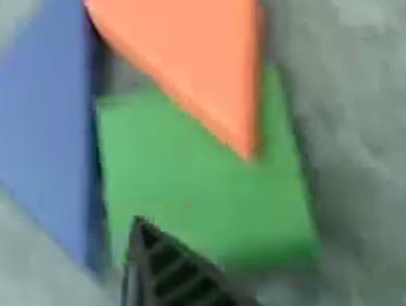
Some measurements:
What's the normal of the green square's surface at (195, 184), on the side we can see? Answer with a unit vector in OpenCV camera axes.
x=-0.12, y=-0.33, z=-0.93
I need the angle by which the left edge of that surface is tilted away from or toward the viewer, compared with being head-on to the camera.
Away by 8°.
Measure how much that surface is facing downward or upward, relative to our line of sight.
Up by 18°.
